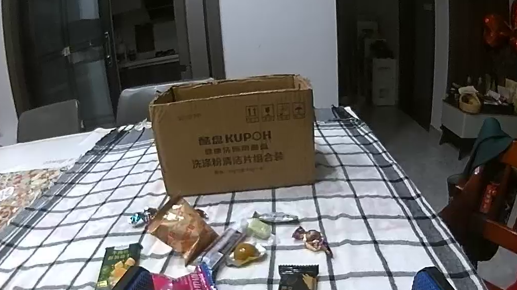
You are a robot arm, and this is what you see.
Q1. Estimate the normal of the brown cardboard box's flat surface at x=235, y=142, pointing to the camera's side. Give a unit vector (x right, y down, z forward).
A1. (0.03, 0.38, -0.92)

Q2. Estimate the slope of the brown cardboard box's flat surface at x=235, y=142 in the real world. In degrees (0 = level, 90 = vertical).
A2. 89°

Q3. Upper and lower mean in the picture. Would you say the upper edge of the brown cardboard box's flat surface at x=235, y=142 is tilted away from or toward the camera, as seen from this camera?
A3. Toward

